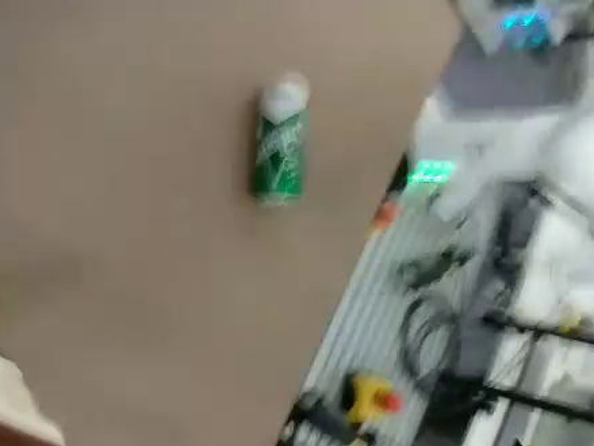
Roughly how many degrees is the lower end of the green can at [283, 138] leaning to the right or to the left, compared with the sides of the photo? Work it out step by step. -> Ends: lower [278, 204]; upper [288, 72]
Result: Left by 4°.
